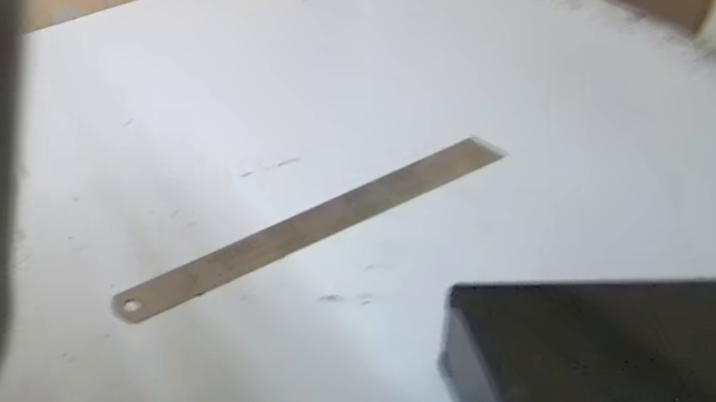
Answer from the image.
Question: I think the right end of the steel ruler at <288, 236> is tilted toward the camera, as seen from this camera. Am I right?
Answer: nope

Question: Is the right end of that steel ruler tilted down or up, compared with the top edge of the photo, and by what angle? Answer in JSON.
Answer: {"direction": "up", "degrees": 24}

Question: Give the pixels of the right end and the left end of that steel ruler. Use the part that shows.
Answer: <495, 143> and <114, 314>

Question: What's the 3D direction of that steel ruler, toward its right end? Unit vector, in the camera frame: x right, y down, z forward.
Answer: [0.73, -0.39, 0.56]

